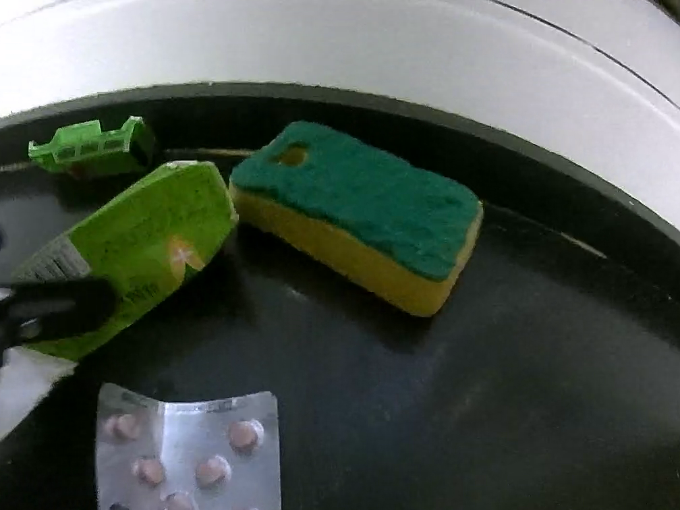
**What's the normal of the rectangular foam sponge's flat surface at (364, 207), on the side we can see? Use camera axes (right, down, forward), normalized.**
(0.08, -0.62, -0.78)

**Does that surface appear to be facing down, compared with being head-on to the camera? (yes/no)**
No

